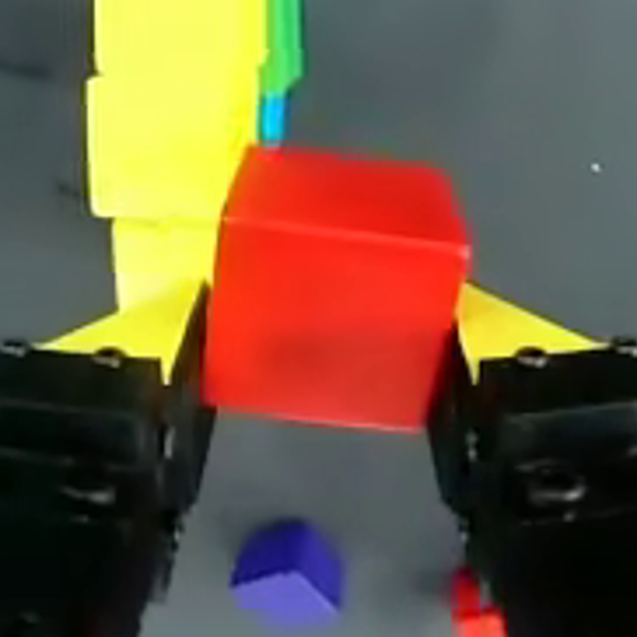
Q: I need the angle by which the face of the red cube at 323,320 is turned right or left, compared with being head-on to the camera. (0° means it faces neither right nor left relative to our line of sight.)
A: Left by 2 degrees
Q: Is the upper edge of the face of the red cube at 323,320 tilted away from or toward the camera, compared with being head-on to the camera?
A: Toward the camera
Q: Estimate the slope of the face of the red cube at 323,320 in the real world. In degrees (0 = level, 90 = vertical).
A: 5 degrees
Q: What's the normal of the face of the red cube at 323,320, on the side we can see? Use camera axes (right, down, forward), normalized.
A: x=-0.04, y=0.49, z=-0.87
